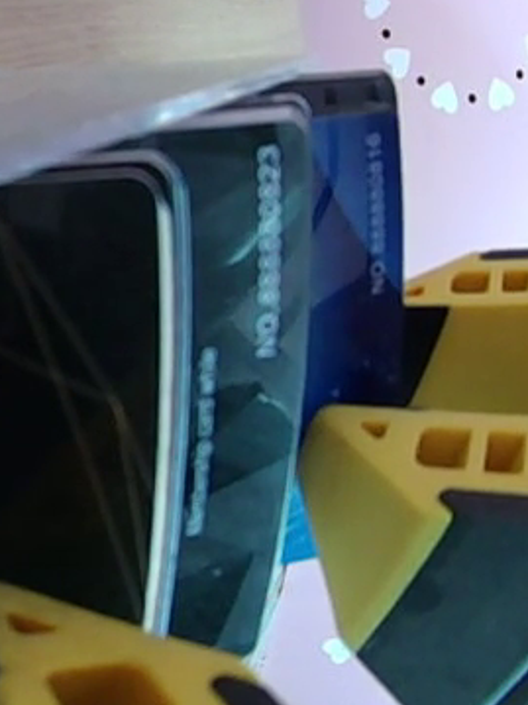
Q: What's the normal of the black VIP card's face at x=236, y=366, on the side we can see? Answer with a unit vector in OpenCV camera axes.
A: [0.44, 0.37, -0.82]
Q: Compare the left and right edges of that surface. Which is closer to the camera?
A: Left
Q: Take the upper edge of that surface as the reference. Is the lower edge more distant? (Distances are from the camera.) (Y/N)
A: Y
